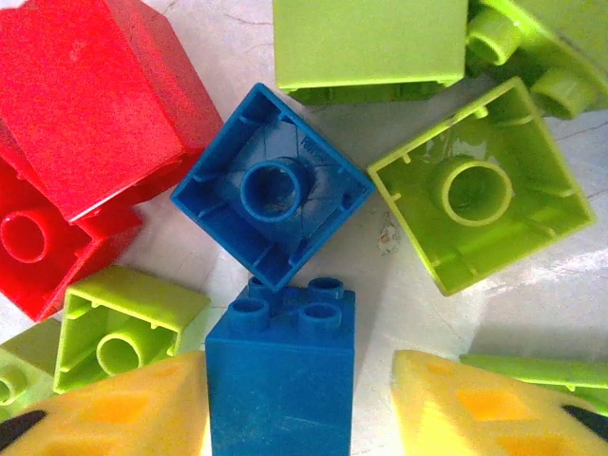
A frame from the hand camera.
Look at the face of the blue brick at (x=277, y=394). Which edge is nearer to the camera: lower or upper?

The upper edge

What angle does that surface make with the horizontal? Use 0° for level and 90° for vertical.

0 deg

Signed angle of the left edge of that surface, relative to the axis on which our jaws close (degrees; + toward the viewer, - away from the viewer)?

-9

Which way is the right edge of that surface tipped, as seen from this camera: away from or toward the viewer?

Toward the viewer

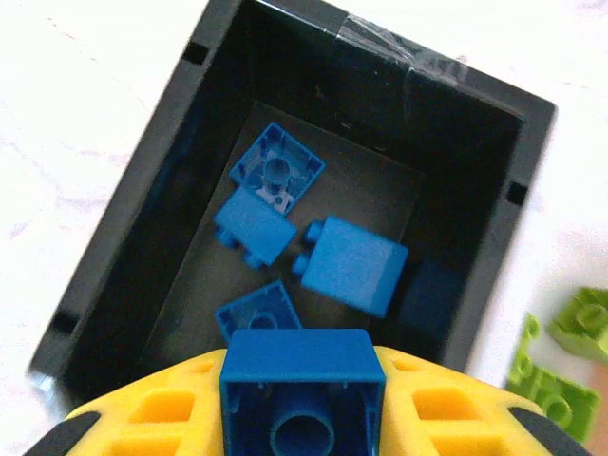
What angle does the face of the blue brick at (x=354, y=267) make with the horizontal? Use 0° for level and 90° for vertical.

1 deg

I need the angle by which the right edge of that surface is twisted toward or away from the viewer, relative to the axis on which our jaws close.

4 deg away from the viewer

